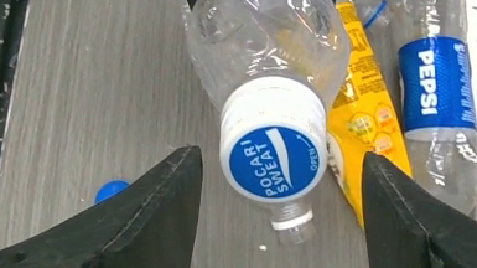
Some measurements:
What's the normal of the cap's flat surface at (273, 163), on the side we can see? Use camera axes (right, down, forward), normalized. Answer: [-0.05, 0.51, -0.86]
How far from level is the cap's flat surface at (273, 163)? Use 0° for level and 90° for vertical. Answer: 47 deg
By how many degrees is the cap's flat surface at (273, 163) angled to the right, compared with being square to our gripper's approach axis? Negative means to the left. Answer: 2
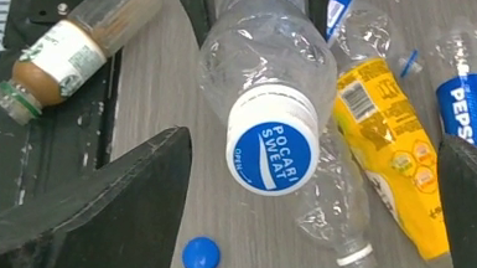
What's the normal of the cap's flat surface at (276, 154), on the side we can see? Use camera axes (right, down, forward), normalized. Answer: [-0.03, 0.33, -0.94]
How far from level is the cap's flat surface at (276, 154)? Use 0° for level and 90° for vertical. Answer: 42 deg
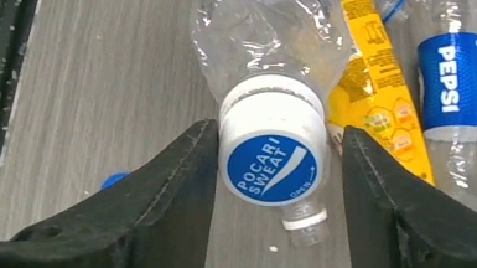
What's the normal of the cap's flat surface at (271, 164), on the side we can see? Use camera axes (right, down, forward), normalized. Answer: [-0.06, 0.63, -0.77]
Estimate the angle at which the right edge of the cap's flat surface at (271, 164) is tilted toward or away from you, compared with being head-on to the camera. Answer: toward by 1 deg
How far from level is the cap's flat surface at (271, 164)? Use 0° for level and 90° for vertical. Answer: 56 deg
